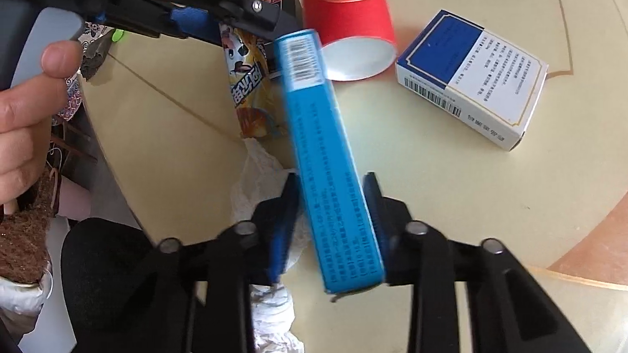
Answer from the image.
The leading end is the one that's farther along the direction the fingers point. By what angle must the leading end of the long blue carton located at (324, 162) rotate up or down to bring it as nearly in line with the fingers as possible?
Turn it 48 degrees down

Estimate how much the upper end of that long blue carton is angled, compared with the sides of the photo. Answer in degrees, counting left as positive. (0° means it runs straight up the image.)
13

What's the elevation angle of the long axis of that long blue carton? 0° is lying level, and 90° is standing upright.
5 degrees

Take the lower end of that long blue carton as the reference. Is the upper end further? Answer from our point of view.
Yep

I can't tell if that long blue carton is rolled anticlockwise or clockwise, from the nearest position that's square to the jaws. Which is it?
Anticlockwise

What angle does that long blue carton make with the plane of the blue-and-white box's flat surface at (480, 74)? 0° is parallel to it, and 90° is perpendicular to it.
4 degrees

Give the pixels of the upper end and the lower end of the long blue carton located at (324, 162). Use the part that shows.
(295, 31) and (356, 292)

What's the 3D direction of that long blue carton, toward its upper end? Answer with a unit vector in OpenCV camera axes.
[-0.20, -0.95, 0.25]

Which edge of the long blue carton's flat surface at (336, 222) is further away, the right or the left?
Left

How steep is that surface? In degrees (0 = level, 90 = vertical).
6 degrees

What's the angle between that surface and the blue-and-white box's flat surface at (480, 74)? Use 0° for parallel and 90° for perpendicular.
6 degrees

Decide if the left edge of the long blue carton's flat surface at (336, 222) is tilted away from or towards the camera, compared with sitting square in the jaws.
Away

